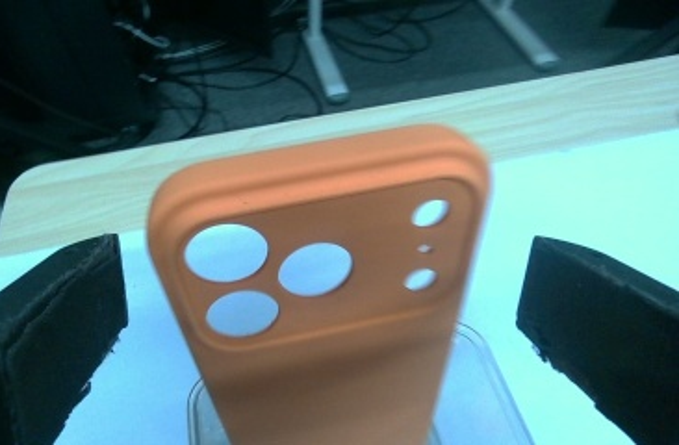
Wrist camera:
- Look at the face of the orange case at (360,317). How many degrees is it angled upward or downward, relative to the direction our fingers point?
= 17 deg down
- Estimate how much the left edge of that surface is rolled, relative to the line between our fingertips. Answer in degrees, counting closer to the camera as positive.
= 10
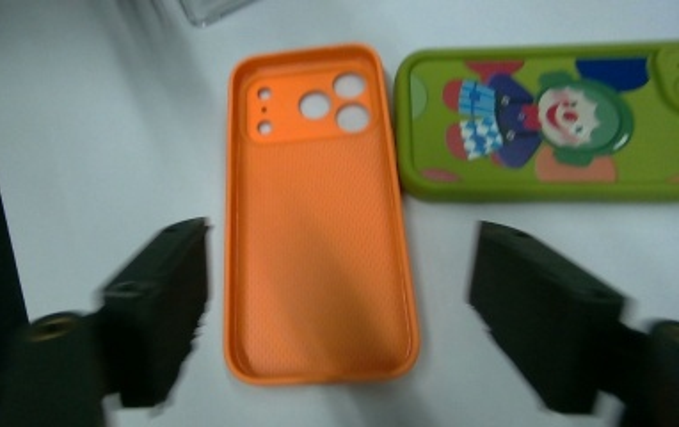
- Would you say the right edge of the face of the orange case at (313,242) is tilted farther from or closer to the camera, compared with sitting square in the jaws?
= closer
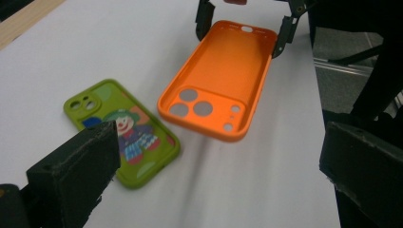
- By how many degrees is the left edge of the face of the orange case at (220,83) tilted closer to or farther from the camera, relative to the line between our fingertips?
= 0 deg
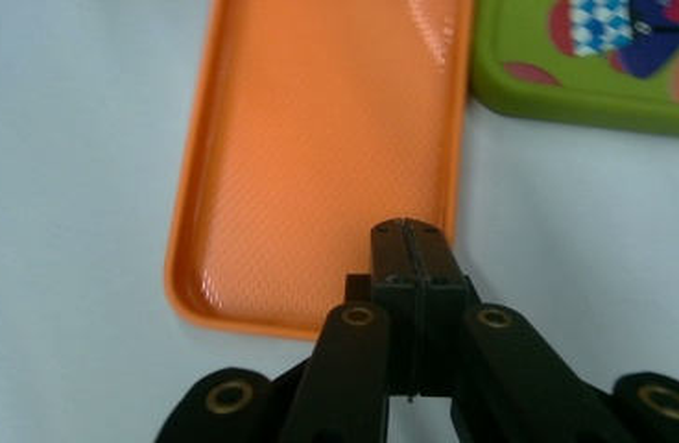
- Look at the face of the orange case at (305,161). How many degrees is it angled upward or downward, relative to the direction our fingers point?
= 26 deg up
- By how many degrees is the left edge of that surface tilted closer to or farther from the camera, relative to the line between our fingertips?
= 2 deg farther
